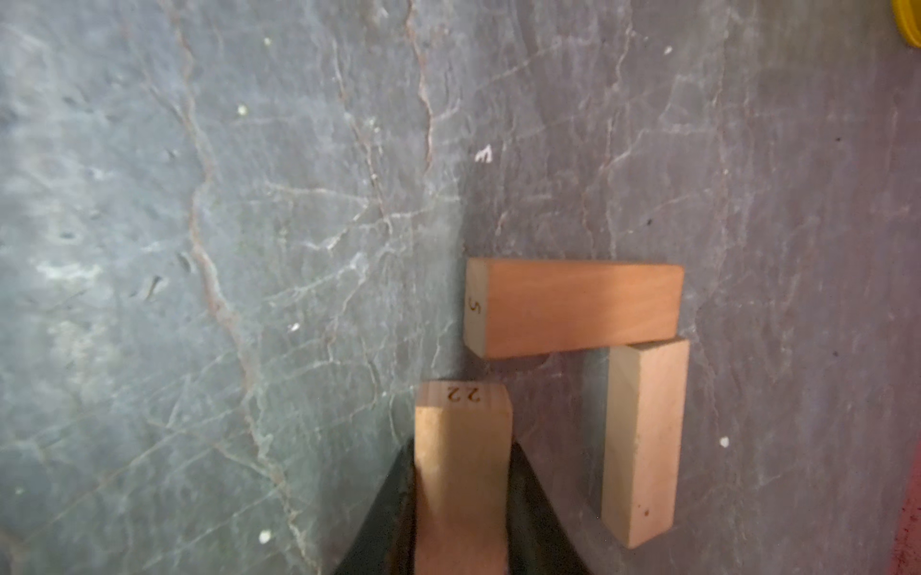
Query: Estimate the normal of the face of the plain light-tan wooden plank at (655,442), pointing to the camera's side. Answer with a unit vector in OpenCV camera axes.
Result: [0.37, 0.16, -0.91]
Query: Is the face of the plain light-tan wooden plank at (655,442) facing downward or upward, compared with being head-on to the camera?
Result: downward
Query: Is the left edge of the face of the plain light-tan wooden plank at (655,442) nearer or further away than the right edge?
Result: nearer
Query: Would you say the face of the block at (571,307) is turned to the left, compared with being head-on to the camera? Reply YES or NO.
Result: NO
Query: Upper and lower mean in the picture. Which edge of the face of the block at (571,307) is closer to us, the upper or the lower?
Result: the upper edge
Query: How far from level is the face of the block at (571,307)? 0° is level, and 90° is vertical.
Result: 1 deg
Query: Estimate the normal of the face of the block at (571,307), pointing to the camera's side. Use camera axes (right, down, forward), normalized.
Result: [0.39, 0.15, -0.91]
